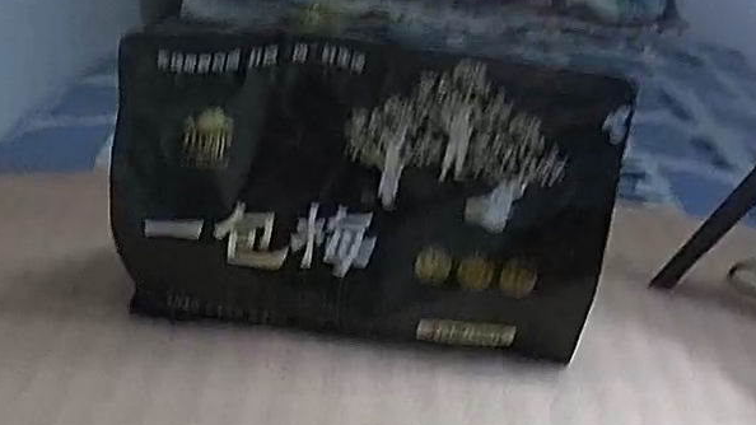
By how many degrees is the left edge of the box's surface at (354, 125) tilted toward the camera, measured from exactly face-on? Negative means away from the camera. -8
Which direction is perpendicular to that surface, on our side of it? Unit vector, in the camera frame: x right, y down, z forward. x=-0.11, y=0.19, z=-0.98
